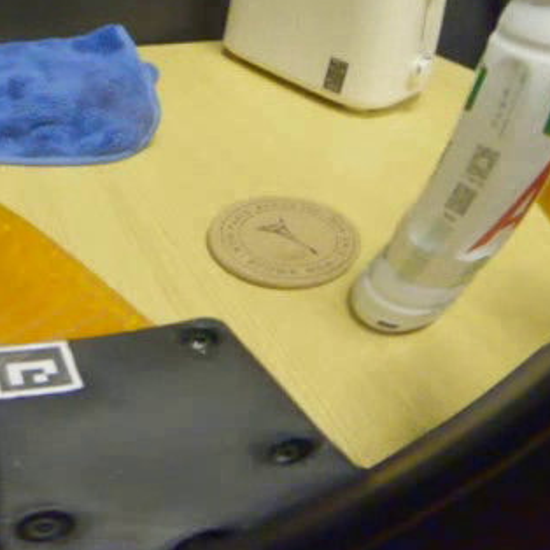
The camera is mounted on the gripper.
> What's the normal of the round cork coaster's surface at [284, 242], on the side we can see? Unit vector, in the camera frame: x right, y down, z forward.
[0.25, -0.71, -0.66]
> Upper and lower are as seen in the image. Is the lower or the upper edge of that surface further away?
upper
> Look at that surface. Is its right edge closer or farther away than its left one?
farther away
